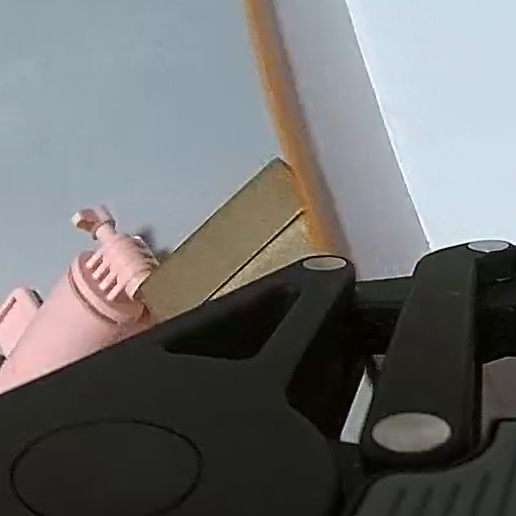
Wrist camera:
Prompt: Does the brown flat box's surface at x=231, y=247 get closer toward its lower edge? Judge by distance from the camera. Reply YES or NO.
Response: YES

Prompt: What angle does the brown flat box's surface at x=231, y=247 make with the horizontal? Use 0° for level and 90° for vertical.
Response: 0 degrees.

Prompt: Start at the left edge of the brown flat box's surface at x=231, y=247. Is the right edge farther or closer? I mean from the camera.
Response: Closer.

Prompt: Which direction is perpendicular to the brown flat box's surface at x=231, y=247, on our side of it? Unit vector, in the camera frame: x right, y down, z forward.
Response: (-0.43, -0.16, -0.89)

